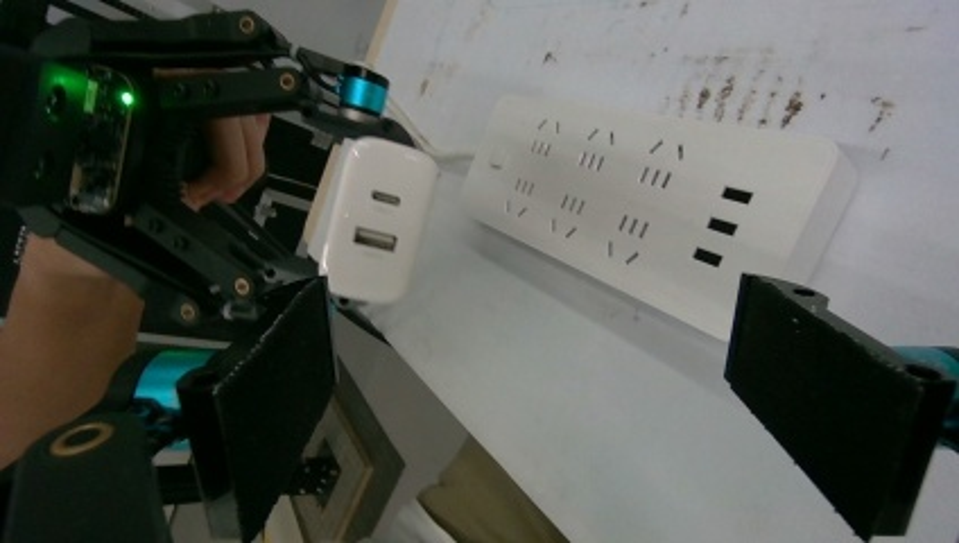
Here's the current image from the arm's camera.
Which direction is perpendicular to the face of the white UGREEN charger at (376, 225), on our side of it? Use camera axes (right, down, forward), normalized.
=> (0.16, 0.21, -0.96)
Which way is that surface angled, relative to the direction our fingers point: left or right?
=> Right.
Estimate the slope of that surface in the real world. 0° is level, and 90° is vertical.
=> 63 degrees.
